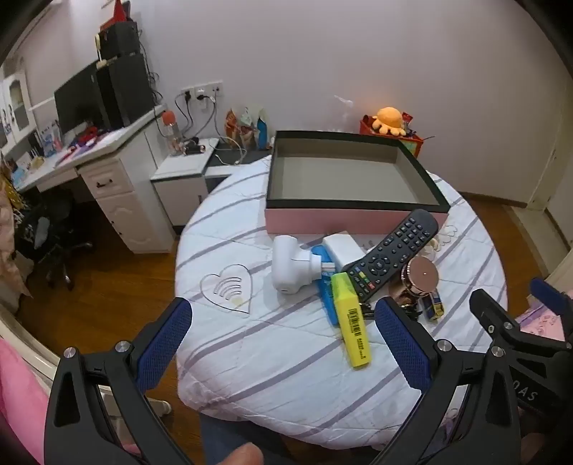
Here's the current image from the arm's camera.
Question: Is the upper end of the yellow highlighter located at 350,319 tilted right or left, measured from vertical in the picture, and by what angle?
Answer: Left by 15°

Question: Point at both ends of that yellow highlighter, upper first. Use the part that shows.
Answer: 338,273 and 362,365

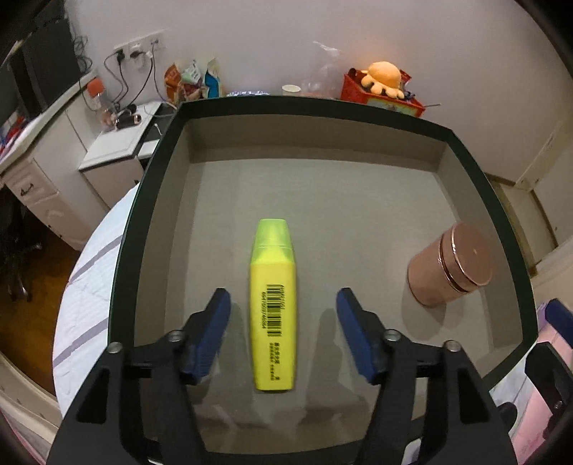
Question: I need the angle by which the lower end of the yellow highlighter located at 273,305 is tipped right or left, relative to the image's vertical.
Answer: 0°

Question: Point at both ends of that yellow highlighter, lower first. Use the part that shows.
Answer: 273,390 and 273,218

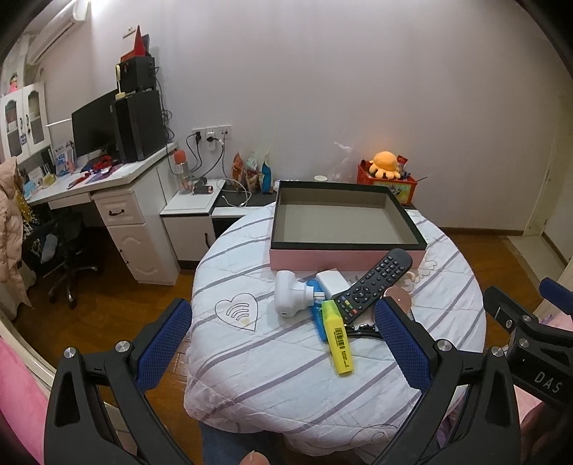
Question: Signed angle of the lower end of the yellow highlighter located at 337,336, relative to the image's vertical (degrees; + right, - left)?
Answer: 14

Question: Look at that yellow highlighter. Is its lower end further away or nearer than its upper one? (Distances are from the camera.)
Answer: Nearer

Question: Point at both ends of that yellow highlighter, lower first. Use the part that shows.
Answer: 345,373 and 328,300

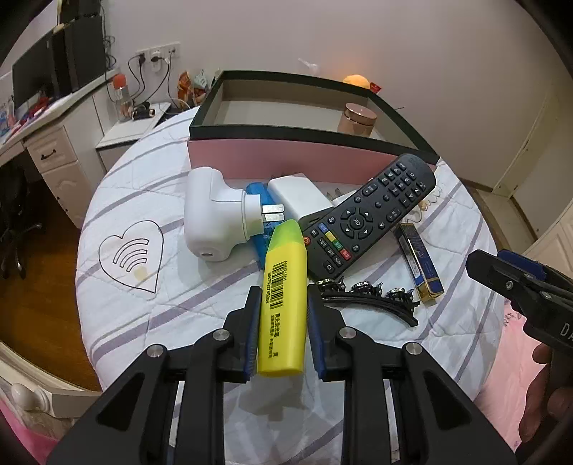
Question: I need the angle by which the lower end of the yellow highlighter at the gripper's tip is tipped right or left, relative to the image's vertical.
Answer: Left by 3°

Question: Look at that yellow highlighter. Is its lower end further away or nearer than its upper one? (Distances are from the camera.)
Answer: Nearer

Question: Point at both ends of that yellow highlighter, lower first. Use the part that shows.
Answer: 279,377 and 287,219

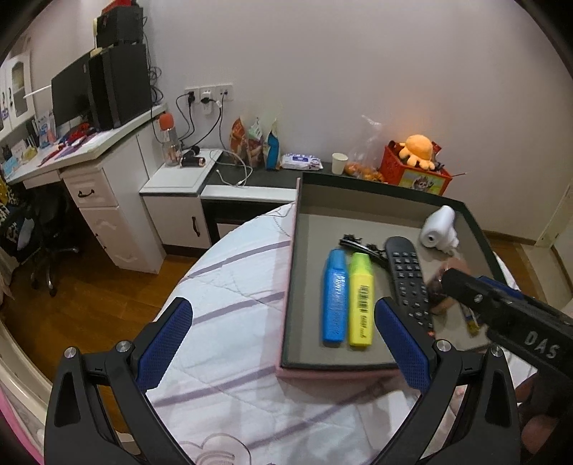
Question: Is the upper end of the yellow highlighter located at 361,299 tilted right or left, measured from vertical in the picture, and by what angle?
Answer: Left by 1°

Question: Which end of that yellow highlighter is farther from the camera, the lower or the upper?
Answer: Upper

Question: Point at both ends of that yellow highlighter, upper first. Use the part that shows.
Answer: 359,252 and 360,346

